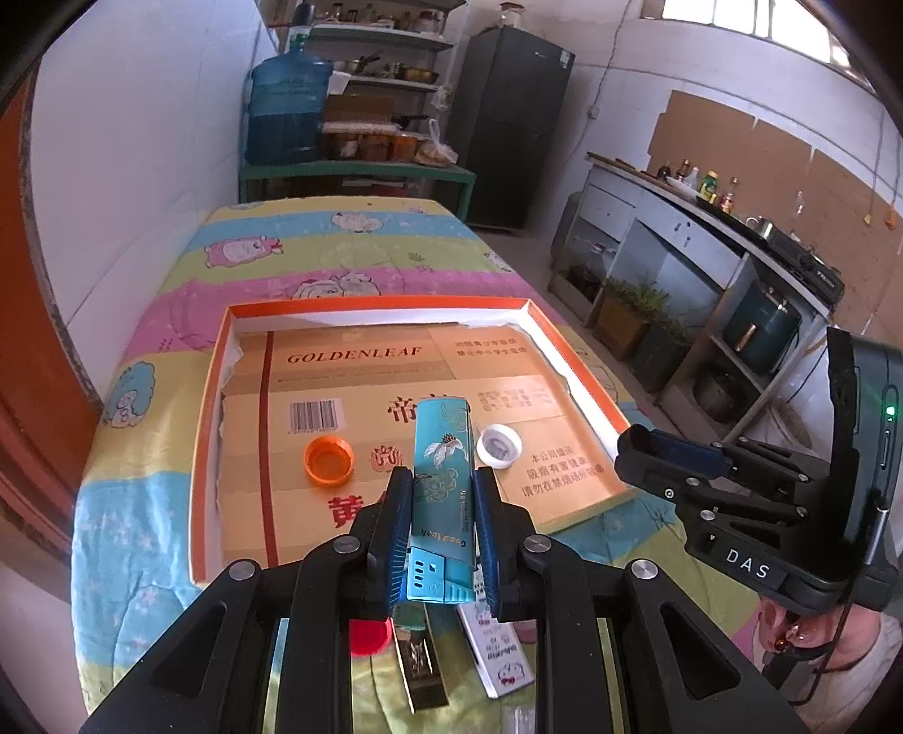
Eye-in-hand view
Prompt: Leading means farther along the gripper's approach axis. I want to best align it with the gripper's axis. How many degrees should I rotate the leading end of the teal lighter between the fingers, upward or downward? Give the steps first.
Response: Ends: upper <443, 397>; lower <443, 603>
Axis, lower to upper (right, down, forward): (-0.02, -0.76, 0.65)
Fingers: (-0.03, -0.21, 0.98)
Result: Turn it downward by 38°

